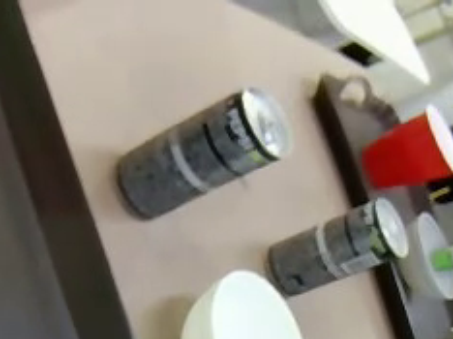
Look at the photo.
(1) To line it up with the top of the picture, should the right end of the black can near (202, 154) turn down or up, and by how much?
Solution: turn it 28° down
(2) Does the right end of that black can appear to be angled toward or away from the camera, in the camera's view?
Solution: toward
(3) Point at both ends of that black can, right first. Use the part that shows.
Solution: (282, 114) and (124, 197)
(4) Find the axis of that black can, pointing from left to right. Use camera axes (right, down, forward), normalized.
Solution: x=0.79, y=-0.40, z=-0.45
